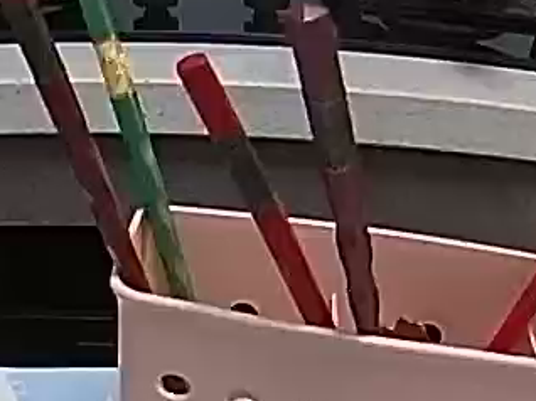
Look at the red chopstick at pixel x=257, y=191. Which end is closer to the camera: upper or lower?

Upper

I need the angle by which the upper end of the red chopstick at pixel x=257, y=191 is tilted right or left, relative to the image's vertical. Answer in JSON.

{"direction": "left", "degrees": 26}

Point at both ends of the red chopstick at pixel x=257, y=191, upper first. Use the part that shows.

x=188, y=54 and x=323, y=330

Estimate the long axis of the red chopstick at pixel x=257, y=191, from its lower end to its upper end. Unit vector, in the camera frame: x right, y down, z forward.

[-0.37, -0.80, -0.47]

